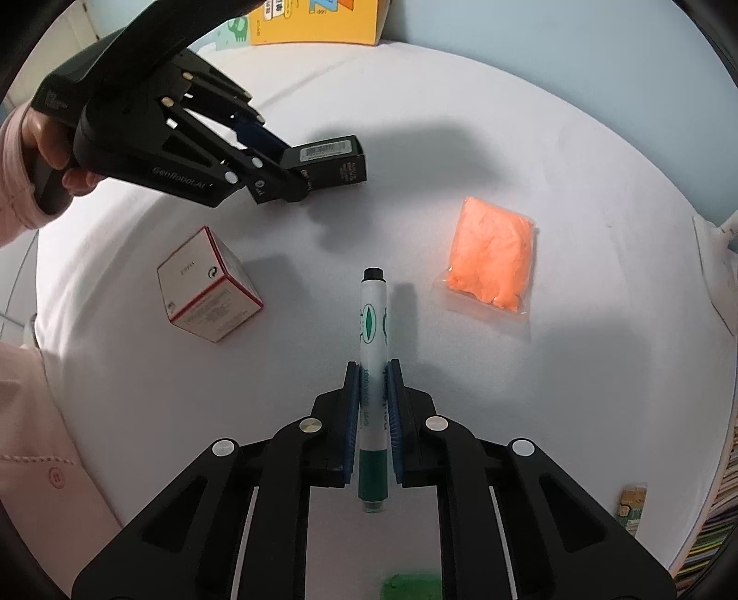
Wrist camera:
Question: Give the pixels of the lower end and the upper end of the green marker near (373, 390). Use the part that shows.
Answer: (373, 512) and (372, 267)

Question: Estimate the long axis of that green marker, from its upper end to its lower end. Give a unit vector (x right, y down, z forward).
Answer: x=0.00, y=0.96, z=-0.28

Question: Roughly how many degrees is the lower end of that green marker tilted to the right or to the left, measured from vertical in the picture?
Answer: 0°

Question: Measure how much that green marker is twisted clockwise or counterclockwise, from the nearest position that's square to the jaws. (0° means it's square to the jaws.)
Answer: CCW by 1°

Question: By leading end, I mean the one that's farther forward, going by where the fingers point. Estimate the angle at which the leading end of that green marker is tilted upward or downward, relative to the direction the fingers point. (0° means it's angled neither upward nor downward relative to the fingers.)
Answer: Up by 59°

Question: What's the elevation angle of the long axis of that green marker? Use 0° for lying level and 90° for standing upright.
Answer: 5°

